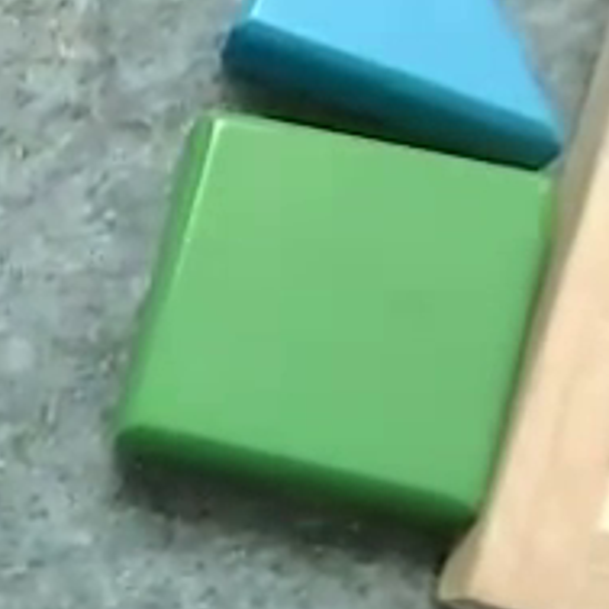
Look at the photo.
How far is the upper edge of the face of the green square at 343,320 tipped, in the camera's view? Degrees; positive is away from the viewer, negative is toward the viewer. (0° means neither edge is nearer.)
16

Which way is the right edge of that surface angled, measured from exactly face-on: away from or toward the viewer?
away from the viewer

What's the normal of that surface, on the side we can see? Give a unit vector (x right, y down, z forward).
x=0.25, y=-0.27, z=-0.93

